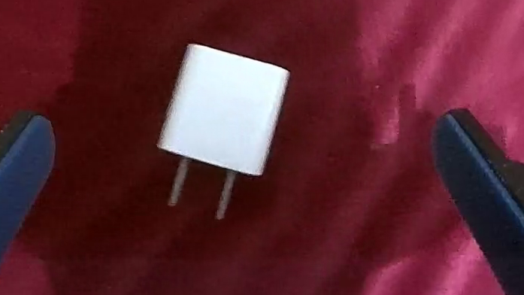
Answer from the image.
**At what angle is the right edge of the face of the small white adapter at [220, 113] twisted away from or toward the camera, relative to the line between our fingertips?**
toward the camera by 1°

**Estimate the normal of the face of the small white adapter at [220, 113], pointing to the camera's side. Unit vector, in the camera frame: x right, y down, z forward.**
x=0.01, y=0.04, z=-1.00

